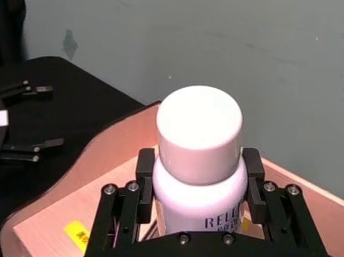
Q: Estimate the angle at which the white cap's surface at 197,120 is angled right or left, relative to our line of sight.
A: 2 degrees left
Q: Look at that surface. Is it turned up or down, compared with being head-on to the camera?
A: up
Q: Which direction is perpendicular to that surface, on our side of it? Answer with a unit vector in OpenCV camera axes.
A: (-0.07, -0.70, -0.71)
